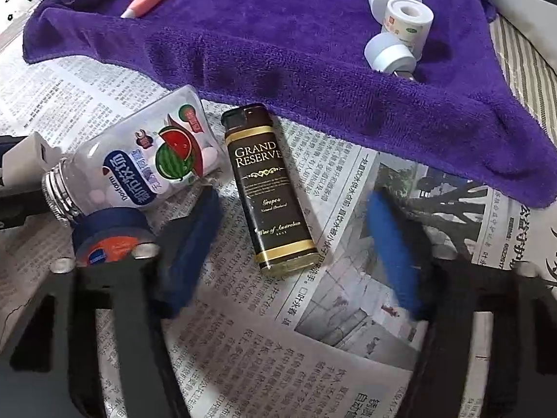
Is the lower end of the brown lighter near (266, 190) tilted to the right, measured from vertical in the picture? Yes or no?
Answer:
yes
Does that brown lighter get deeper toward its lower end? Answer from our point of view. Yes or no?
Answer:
no
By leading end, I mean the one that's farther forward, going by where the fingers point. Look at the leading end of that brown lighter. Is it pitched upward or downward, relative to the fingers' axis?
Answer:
up
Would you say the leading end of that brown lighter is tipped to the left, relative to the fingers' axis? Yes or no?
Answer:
yes
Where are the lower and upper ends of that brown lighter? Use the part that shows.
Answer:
(293, 273) and (241, 106)
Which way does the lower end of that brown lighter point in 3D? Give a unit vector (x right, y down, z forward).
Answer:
[0.29, 0.89, -0.35]
